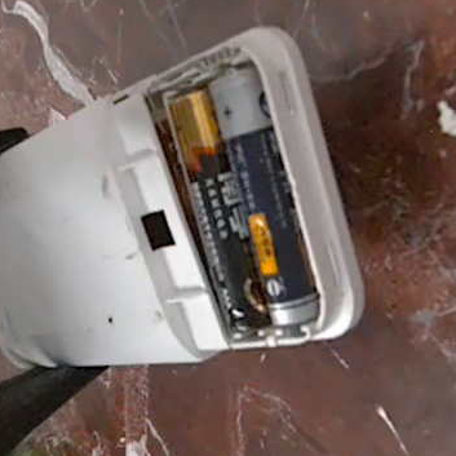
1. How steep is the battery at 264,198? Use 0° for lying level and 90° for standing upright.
6 degrees
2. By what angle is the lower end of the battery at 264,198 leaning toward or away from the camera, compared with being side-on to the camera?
away by 5 degrees
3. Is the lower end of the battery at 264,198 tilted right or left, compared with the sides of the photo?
right
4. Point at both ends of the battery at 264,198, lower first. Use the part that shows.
296,328 and 232,68
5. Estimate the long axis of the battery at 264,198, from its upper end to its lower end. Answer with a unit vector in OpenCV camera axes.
x=0.26, y=0.96, z=0.10
